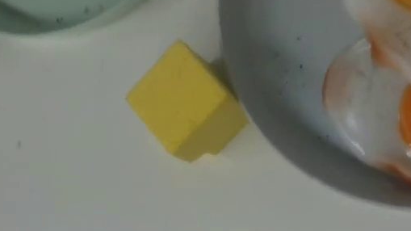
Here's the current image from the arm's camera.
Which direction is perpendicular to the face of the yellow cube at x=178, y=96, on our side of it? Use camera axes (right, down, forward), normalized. (-0.39, -0.22, -0.90)
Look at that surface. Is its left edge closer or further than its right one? Further
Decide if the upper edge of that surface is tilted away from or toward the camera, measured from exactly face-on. Away from the camera
